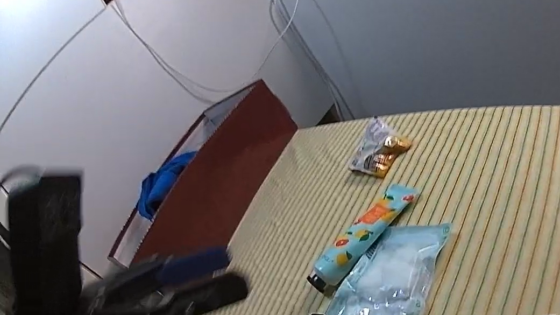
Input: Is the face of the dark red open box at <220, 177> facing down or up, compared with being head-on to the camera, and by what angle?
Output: Up by 6°.
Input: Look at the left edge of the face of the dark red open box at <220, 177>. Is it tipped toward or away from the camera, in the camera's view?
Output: Toward.
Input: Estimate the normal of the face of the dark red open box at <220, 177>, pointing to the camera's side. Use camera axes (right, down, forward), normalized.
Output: (0.63, -0.12, -0.77)
